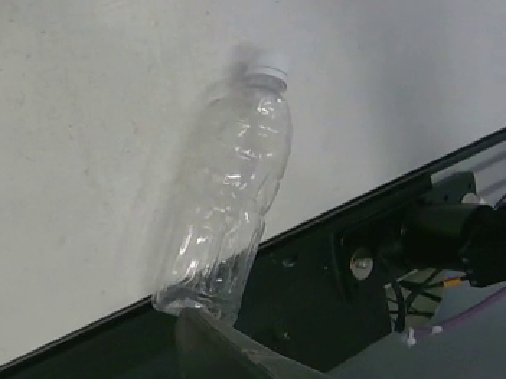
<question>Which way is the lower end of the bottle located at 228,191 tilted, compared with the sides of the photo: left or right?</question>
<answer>left</answer>
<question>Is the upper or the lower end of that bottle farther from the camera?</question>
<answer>the upper end</answer>
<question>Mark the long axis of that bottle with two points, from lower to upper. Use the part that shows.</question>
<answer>189,320 and 269,52</answer>
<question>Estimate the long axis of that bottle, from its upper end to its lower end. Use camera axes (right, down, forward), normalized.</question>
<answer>x=-0.25, y=0.93, z=-0.26</answer>
